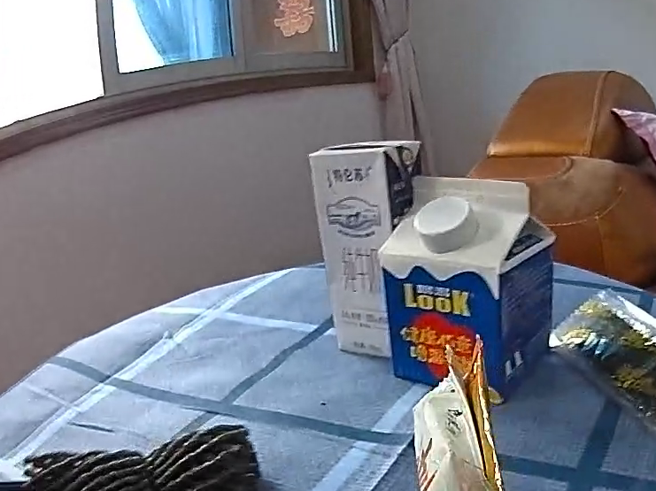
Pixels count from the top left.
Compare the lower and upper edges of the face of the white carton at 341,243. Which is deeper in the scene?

Lower

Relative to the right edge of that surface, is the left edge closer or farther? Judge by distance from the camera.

Farther

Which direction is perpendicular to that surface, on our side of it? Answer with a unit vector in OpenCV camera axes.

[-0.64, 0.27, -0.72]

